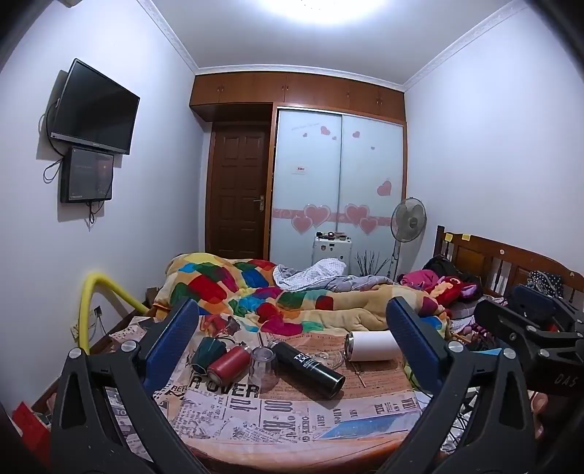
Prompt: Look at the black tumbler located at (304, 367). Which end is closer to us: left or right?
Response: right

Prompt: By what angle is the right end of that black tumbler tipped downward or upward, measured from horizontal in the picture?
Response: 35° down

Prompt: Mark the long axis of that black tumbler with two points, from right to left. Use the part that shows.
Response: (339, 390) and (270, 342)

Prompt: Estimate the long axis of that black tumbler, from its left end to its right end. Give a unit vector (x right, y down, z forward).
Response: x=0.70, y=0.23, z=-0.68

